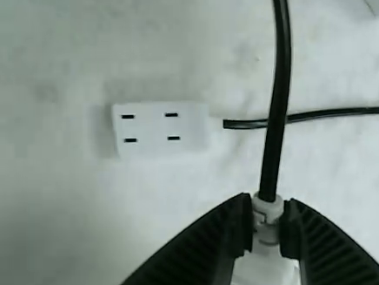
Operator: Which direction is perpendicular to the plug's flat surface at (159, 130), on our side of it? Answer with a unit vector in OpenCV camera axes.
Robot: [-0.13, 0.06, -0.99]
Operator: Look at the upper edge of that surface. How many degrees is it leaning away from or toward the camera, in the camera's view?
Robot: 2 degrees toward
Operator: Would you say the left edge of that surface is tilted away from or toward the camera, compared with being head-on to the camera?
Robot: away
